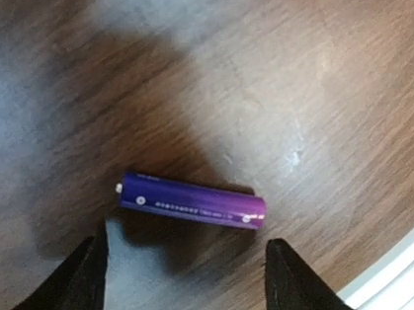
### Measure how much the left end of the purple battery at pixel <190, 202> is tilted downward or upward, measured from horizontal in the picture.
11° up

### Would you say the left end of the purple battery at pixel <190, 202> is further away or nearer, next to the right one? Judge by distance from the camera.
nearer

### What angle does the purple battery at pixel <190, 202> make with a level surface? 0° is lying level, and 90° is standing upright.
1°

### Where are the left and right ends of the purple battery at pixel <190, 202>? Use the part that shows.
<117, 186> and <265, 214>

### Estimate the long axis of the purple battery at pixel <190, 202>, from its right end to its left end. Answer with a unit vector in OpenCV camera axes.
[-0.95, -0.21, -0.24]

